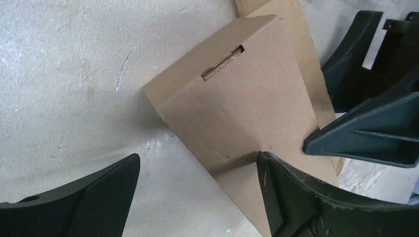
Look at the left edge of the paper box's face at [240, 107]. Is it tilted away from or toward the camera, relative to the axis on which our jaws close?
Toward
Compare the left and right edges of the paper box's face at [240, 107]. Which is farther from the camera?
The right edge
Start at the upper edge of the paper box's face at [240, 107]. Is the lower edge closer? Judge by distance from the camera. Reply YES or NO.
NO
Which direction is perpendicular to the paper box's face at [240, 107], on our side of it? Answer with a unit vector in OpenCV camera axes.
(0.39, 0.31, -0.87)
